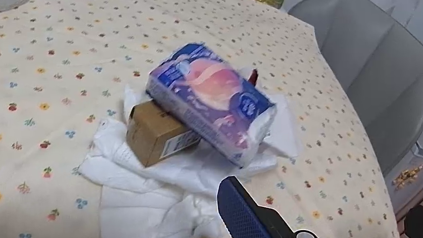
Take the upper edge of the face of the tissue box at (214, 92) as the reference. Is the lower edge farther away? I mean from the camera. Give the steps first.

Normal (right, down, forward): x=0.42, y=-0.54, z=-0.72
Result: no

